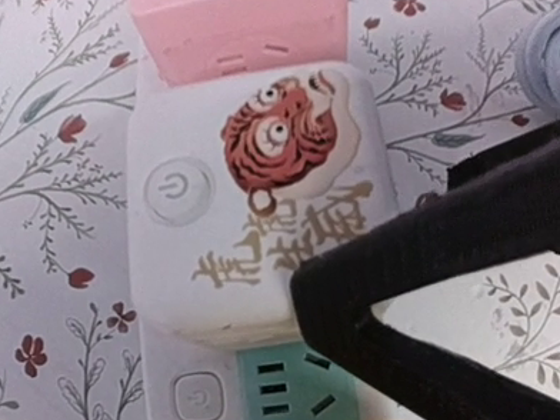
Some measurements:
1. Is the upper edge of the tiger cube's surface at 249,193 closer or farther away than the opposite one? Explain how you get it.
Normal (right, down, forward): (-0.09, -0.35, -0.93)
Result: Farther away
